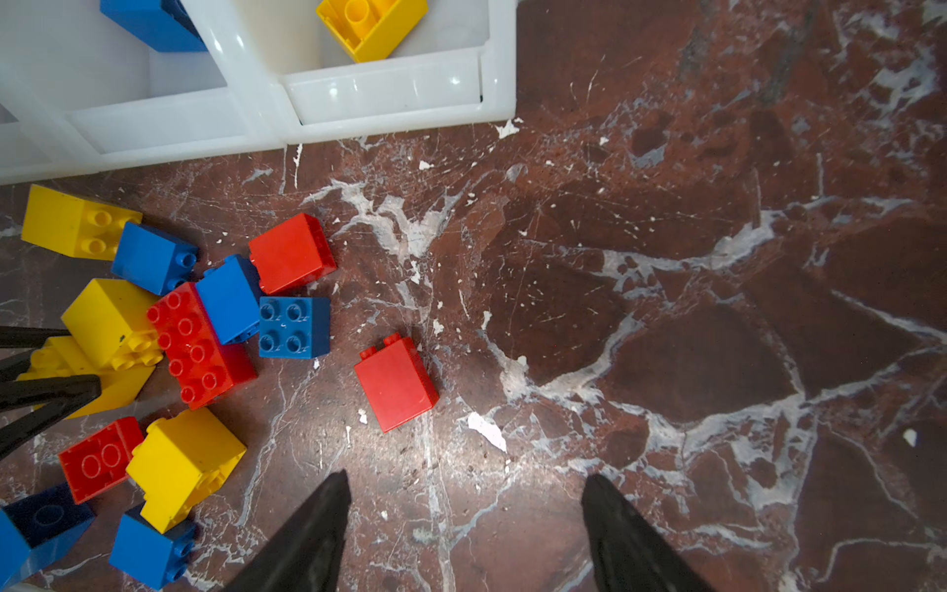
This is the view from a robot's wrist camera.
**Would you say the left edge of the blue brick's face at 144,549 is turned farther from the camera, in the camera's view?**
yep

